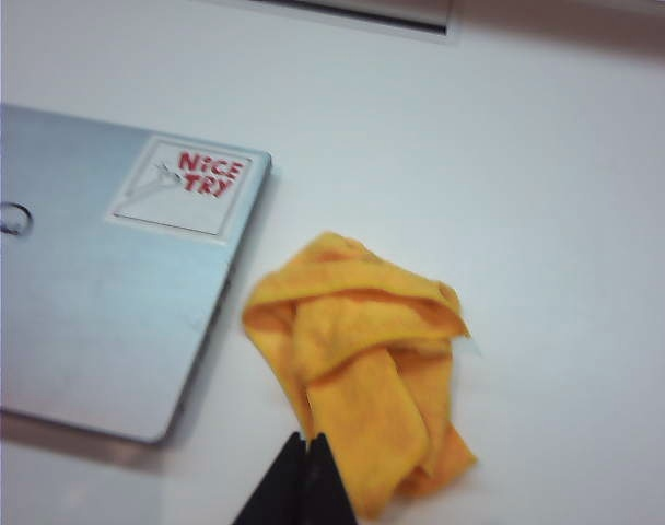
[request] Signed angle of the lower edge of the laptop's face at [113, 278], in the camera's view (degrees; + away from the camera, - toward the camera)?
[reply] -33
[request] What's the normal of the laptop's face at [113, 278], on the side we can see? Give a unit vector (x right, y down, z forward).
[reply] (0.02, -0.54, -0.84)
